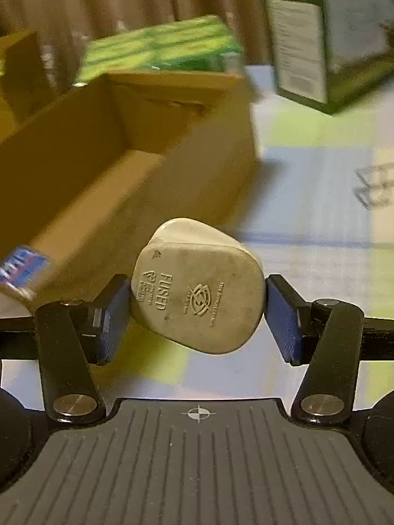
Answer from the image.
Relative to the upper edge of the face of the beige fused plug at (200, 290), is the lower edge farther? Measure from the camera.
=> Yep.
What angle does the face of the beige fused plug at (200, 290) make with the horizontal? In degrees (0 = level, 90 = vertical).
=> 53 deg.
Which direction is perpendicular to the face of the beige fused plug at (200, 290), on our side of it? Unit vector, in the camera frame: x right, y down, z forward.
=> x=-0.10, y=0.18, z=-0.98
